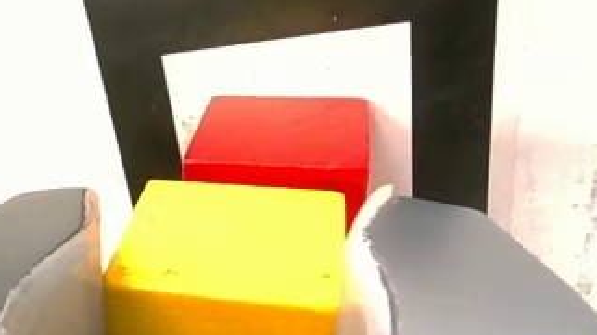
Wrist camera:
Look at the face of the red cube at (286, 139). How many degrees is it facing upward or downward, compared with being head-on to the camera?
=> 66° up.
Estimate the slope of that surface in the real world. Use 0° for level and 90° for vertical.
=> 89°.
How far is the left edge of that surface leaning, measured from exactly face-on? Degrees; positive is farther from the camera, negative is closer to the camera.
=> -2
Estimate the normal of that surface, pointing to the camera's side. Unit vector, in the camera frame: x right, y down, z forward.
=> (0.02, -0.90, -0.44)
